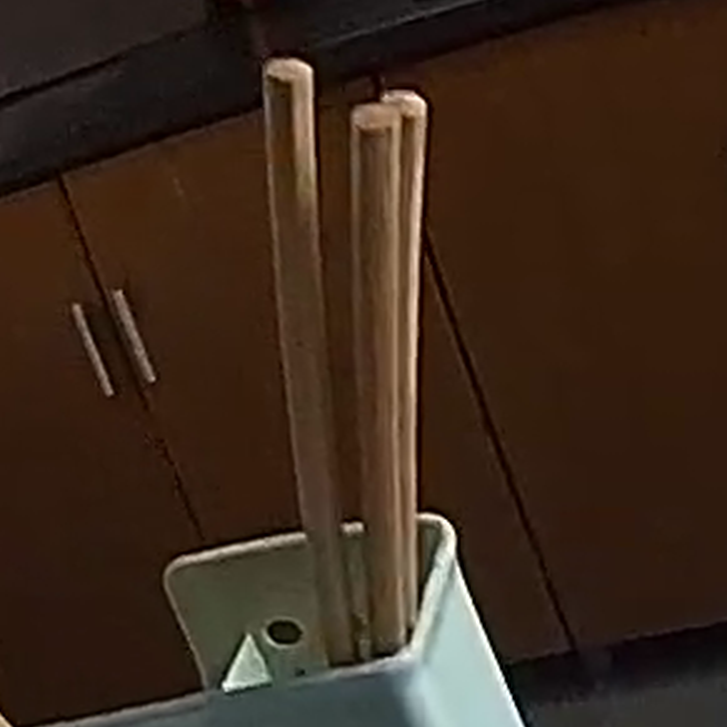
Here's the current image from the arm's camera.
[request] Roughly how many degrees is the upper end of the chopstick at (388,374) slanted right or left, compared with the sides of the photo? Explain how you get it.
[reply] Ends: upper (391,90); lower (398,657)
Result: left by 1 degree
